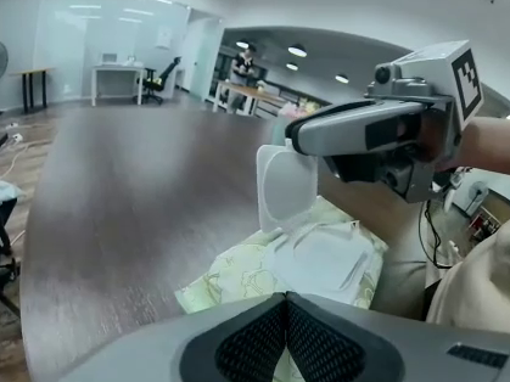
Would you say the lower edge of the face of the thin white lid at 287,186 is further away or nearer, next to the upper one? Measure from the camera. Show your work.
Normal (right, down, forward): (0.40, 0.25, -0.88)
Result: further away

